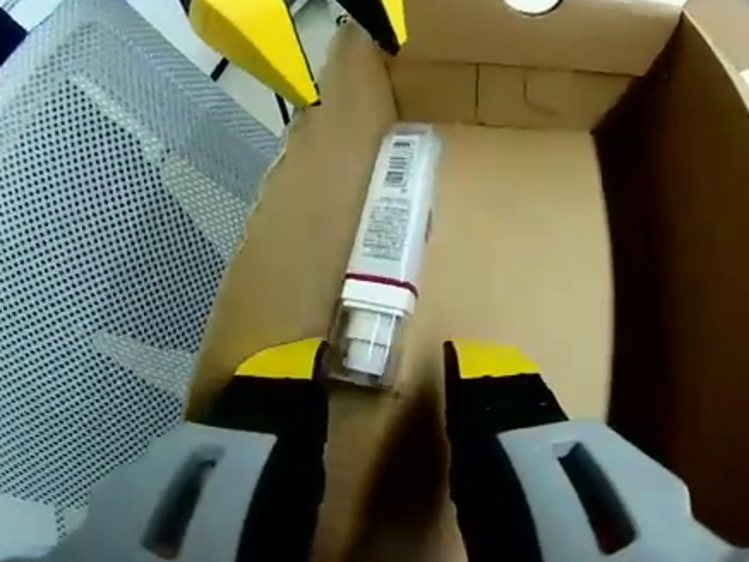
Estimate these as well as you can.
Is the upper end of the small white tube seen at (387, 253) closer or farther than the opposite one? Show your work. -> Ends: upper (415, 122); lower (357, 383)
Axis, lower to upper (right, down, forward): x=0.22, y=-0.95, z=0.24
Result: farther
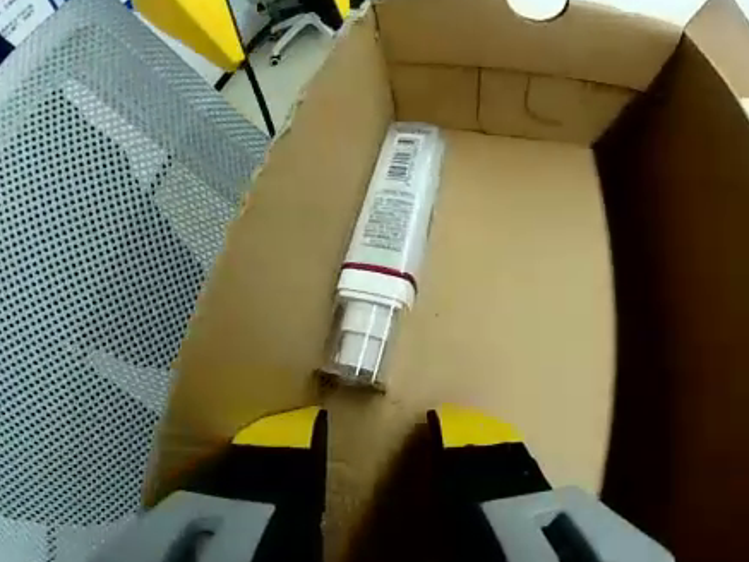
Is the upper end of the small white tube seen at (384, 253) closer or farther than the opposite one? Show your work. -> Ends: upper (419, 122); lower (347, 383)
Axis, lower to upper (right, down, forward): x=0.25, y=-0.91, z=0.32
Result: farther
